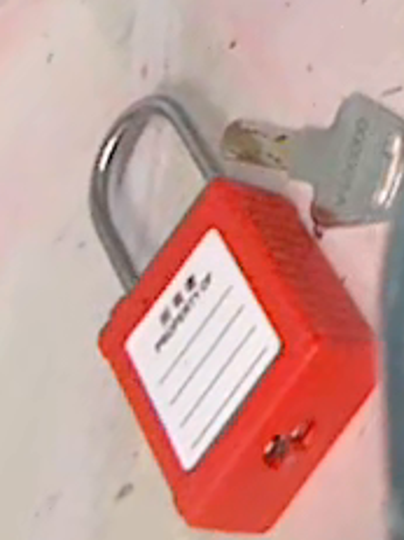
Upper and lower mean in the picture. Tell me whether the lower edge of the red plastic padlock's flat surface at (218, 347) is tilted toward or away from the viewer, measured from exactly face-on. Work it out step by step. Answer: Normal (right, down, forward): (-0.73, -0.20, -0.65)
Result: Toward the viewer.
